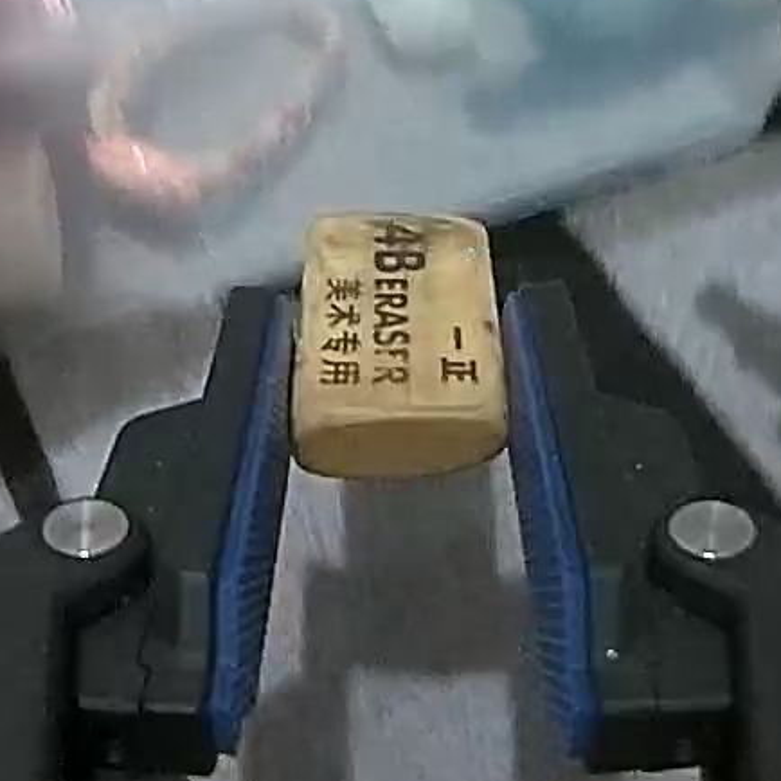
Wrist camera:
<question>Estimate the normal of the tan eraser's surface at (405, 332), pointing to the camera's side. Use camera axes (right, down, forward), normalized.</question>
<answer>[0.02, -0.63, -0.78]</answer>
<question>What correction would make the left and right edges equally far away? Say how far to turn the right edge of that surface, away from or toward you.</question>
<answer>turn it toward me by 3°</answer>
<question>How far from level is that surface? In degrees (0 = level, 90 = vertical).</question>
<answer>10°</answer>
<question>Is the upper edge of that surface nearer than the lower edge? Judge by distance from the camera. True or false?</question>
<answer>false</answer>
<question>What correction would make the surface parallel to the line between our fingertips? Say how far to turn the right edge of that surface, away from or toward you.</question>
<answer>turn it toward me by 1°</answer>
